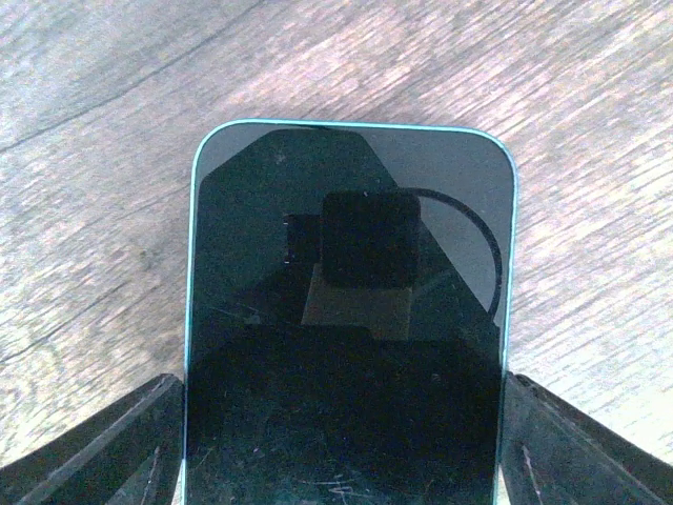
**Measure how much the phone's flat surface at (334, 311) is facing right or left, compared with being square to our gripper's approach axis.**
2° left

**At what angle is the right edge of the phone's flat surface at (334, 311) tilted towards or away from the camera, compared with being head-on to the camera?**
2° towards the camera

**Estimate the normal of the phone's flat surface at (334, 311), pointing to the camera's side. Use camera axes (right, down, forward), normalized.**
x=-0.04, y=0.03, z=-1.00

